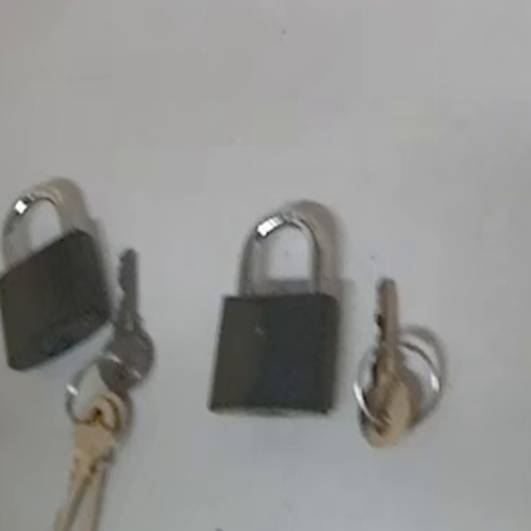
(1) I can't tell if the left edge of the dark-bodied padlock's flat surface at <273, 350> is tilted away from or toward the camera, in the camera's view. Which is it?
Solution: away from the camera
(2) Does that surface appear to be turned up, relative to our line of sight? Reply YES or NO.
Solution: YES
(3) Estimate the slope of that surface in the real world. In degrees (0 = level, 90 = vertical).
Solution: 3 degrees
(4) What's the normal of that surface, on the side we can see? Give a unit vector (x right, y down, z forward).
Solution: [-0.44, -0.26, -0.86]
